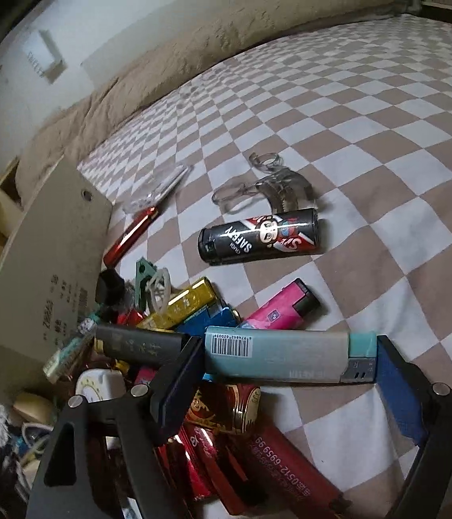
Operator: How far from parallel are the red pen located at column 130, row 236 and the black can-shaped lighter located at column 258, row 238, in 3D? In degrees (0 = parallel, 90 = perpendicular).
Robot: 51 deg
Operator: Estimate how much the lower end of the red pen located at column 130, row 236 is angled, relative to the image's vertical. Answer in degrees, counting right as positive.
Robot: -40
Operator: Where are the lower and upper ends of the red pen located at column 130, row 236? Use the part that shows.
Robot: column 106, row 266 and column 156, row 207
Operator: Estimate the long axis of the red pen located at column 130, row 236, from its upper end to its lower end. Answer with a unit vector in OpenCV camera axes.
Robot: x=-0.68, y=0.73, z=-0.06
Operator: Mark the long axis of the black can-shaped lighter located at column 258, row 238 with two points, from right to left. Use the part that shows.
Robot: column 319, row 230 and column 198, row 248
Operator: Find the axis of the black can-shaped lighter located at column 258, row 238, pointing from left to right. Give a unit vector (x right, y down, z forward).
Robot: x=0.85, y=-0.11, z=-0.52
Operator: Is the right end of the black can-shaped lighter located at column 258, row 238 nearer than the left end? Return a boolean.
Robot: True
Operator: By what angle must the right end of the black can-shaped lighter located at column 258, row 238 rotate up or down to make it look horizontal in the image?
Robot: Turn it down by 9 deg
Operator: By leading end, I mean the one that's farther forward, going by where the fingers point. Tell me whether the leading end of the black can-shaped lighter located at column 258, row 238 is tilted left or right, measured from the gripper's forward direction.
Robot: Left
